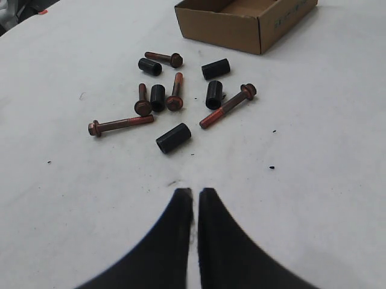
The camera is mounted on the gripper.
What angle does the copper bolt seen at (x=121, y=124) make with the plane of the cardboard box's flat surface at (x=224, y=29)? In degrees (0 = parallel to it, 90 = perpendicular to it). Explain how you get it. Ends: right (x=153, y=118); left (x=88, y=130)
Axis, left to right (right, down, forward): [0.98, -0.19, -0.02]
Other normal: [-0.64, 0.66, -0.39]
Result: 48 degrees
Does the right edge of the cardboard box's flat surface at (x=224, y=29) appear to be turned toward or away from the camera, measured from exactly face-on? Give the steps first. Normal (right, down, forward): [-0.64, 0.66, -0.39]
Result: toward the camera
